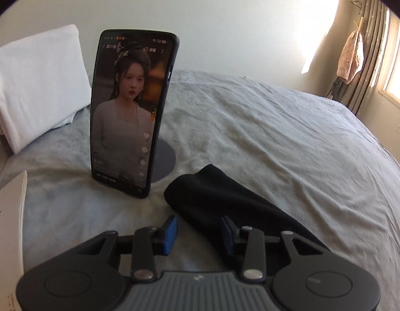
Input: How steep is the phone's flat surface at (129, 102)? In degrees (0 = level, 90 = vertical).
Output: 79°
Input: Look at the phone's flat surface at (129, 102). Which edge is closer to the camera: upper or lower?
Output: The upper edge
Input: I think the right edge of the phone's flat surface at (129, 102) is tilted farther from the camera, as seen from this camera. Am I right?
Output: No
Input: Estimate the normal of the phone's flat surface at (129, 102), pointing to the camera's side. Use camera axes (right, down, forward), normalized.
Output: (-0.14, 0.42, -0.90)
